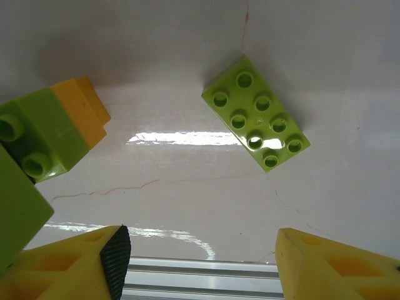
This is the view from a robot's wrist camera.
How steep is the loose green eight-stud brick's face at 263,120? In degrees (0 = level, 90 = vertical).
3°.
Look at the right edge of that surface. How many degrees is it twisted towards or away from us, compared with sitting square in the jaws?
4° towards.
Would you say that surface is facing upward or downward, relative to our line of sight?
Down.
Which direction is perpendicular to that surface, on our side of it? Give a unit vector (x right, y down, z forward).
x=-0.07, y=0.41, z=-0.91
